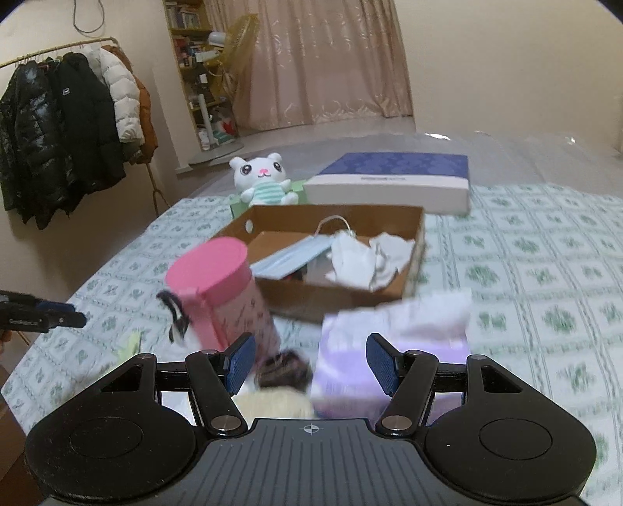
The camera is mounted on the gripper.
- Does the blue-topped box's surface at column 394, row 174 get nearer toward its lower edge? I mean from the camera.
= yes
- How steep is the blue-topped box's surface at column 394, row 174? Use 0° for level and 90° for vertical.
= 1°
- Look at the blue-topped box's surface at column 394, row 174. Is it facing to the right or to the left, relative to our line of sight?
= left
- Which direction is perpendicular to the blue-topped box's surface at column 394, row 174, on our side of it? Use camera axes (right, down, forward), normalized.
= (-0.20, -0.83, -0.51)
